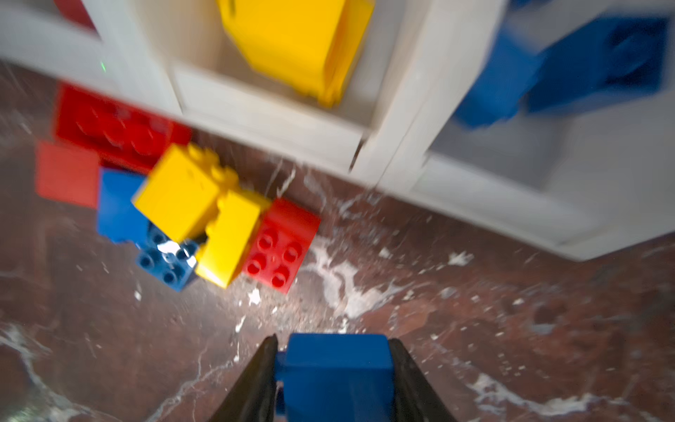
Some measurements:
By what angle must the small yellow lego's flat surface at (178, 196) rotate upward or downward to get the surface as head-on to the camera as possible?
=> Turn it 4 degrees up
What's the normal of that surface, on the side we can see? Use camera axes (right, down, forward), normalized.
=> x=0.00, y=0.11, z=-0.99
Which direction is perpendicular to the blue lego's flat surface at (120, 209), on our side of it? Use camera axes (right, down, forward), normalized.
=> x=0.00, y=0.10, z=-0.99
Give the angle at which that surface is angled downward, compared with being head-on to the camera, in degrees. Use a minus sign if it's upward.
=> 8
